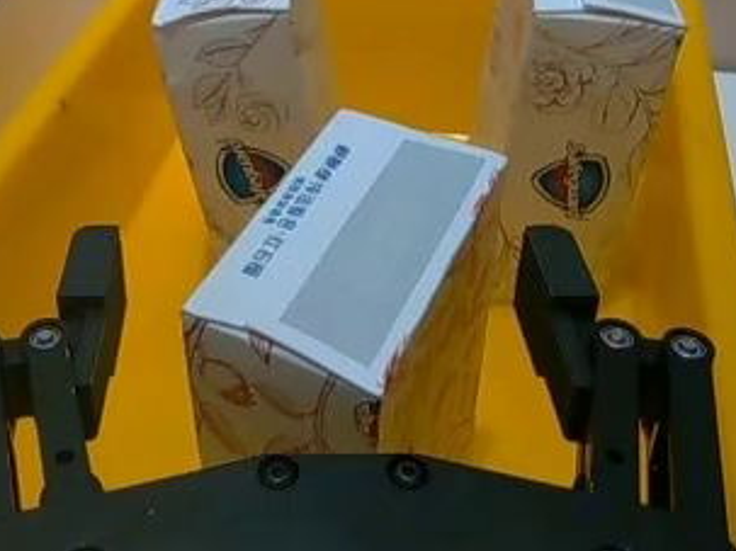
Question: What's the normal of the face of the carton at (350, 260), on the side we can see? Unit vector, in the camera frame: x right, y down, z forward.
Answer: [0.01, -0.69, -0.72]

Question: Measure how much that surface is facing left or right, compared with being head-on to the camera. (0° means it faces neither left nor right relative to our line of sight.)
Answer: 0°

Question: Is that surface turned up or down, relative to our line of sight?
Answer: Up

